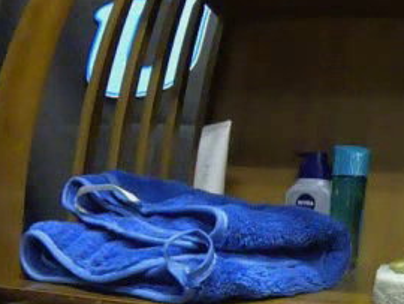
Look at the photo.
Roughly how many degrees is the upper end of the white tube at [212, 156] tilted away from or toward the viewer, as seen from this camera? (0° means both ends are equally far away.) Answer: 10° away
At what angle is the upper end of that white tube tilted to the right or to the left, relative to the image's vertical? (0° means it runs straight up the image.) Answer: 8° right
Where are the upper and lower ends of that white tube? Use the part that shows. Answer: [217, 119] and [207, 193]
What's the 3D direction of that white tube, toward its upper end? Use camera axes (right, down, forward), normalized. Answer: [0.09, -0.98, 0.18]
